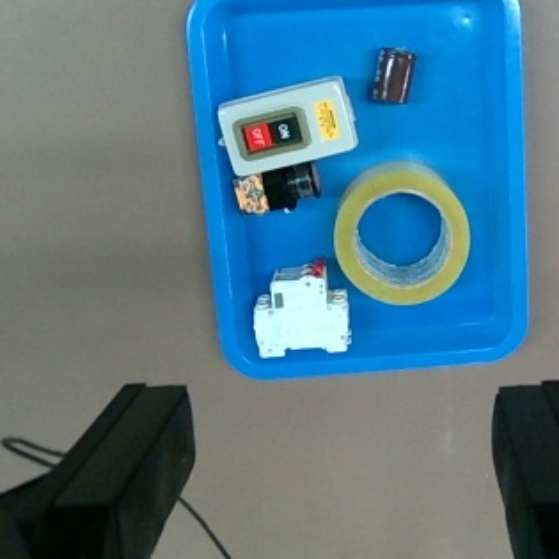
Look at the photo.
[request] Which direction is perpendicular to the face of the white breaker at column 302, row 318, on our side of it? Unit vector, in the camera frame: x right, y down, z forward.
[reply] (-0.06, 0.29, -0.95)
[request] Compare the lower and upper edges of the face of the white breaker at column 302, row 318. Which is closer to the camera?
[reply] the upper edge
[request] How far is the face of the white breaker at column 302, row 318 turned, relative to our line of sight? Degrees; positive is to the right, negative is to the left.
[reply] -2
